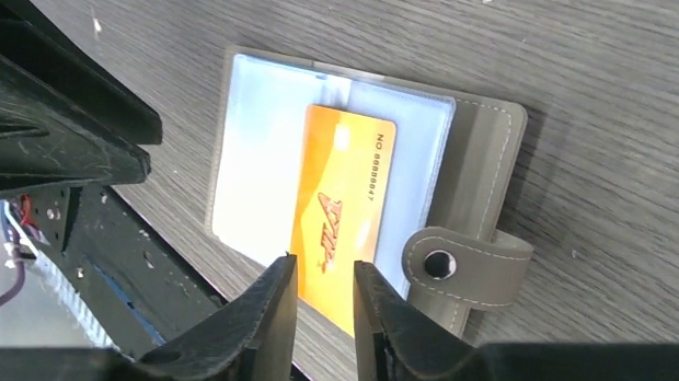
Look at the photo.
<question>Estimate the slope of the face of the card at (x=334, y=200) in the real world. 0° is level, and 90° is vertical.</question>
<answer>12°</answer>
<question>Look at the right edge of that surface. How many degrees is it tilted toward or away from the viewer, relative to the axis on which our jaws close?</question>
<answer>toward the viewer by 50°</answer>
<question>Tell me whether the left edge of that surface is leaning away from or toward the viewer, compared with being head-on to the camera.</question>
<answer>away from the viewer</answer>
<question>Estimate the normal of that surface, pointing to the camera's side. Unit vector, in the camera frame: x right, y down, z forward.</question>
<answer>x=-0.75, y=0.03, z=-0.66</answer>
